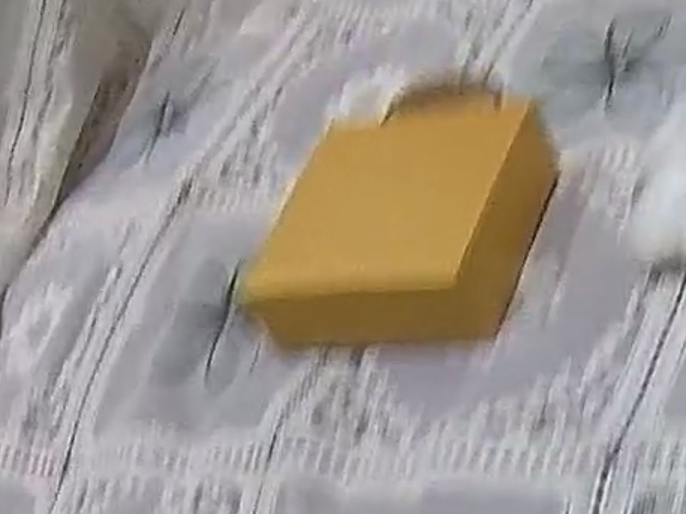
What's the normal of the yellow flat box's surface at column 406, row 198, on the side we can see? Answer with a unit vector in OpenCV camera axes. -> x=-0.43, y=-0.66, z=-0.61
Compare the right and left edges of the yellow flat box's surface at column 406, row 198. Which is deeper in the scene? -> the left edge
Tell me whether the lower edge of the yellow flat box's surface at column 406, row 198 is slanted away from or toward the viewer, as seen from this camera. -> toward the viewer
